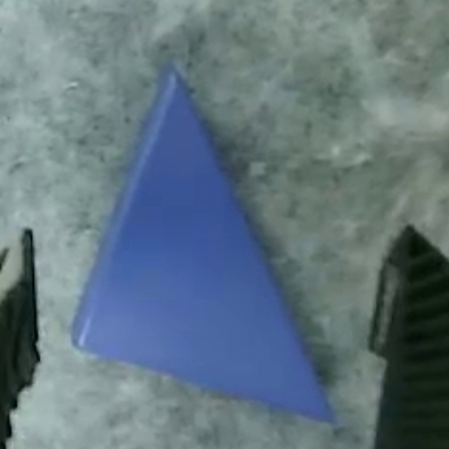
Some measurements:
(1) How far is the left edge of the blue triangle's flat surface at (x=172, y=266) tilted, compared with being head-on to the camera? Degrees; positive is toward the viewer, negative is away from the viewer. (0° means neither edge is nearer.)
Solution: 1
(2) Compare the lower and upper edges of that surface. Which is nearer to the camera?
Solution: the upper edge
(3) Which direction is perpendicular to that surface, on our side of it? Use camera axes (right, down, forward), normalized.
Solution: (0.07, 0.24, -0.97)
